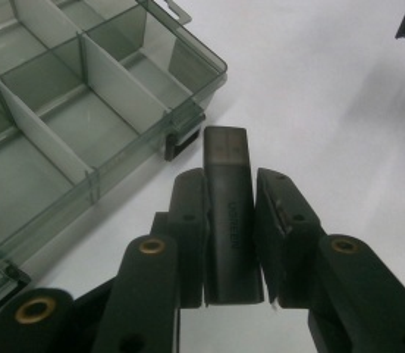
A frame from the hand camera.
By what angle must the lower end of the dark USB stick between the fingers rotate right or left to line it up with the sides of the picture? turn it left by 2°
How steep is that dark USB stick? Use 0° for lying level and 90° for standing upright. 7°
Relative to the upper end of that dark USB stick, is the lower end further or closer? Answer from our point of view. closer
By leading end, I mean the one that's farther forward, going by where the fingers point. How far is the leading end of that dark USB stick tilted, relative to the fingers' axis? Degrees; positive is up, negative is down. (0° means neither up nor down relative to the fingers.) 42
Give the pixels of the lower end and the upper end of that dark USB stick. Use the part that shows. [234, 303] and [227, 126]
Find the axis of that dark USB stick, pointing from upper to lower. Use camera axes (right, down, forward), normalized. (-0.01, 0.86, -0.50)
